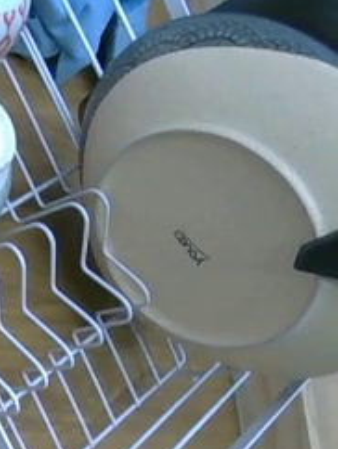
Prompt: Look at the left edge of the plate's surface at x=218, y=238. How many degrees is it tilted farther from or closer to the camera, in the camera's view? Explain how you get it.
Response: Normal (right, down, forward): [-0.54, 0.39, -0.74]
Result: Farther by 34 degrees

